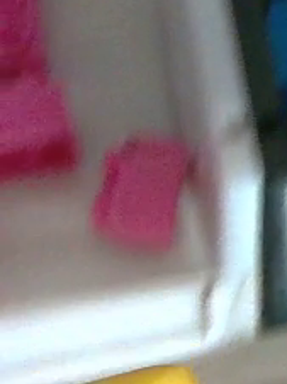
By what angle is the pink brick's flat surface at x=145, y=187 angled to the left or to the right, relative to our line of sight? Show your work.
Normal (right, down, forward): (-0.05, -0.29, -0.95)
Result: left by 3°
